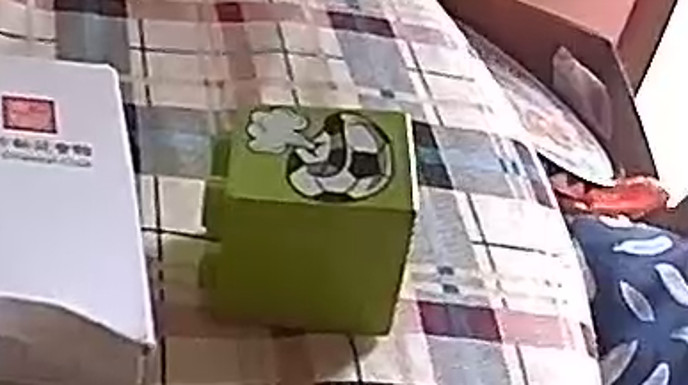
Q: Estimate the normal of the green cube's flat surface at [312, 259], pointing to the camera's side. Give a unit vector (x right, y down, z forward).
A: (0.07, 0.54, -0.84)
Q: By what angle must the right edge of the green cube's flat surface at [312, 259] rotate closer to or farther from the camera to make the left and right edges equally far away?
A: Turn it 3° closer to the camera.
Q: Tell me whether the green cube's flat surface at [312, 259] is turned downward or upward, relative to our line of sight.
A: Down.
